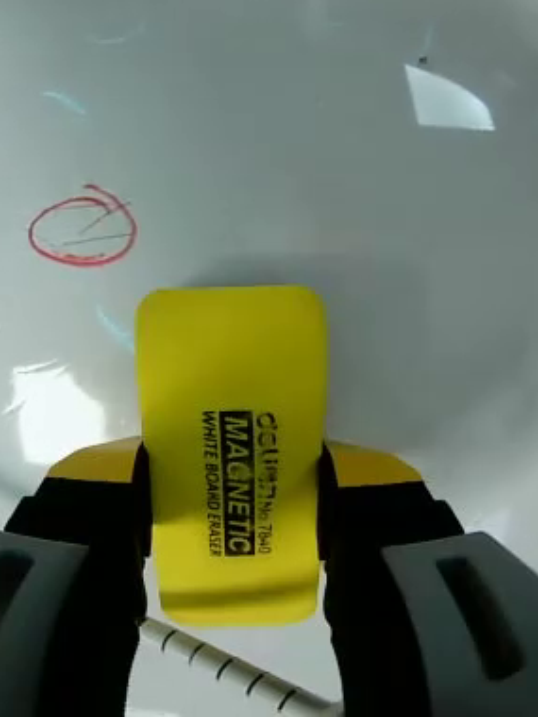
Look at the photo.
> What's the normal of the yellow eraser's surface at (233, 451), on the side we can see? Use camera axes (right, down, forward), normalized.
x=0.08, y=0.10, z=-0.99
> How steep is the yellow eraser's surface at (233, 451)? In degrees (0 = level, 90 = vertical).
1 deg
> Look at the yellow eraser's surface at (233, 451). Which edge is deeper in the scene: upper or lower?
lower
